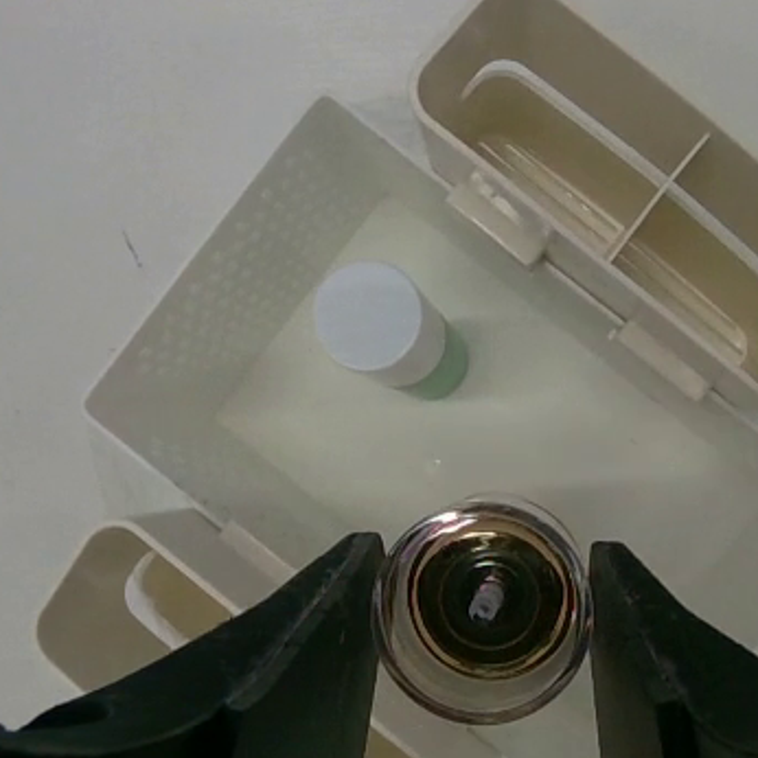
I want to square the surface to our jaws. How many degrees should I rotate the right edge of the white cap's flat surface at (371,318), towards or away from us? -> Turn it away from us by 2 degrees
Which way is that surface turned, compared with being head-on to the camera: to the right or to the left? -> To the left
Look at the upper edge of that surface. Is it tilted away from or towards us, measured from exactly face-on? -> Away from us
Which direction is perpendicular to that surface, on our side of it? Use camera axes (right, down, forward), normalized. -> x=-0.20, y=-0.08, z=-0.98
